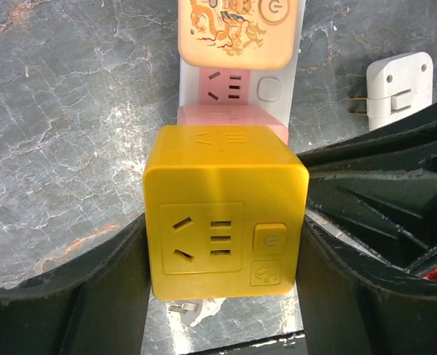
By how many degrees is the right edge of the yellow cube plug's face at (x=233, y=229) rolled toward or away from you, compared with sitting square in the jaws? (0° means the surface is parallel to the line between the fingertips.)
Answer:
6 deg away
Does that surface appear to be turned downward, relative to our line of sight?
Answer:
yes
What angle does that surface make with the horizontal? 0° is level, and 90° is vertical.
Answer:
2 deg
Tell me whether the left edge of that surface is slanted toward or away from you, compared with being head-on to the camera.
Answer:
toward
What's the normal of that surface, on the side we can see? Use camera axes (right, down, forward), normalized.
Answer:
(0.08, 0.36, -0.93)
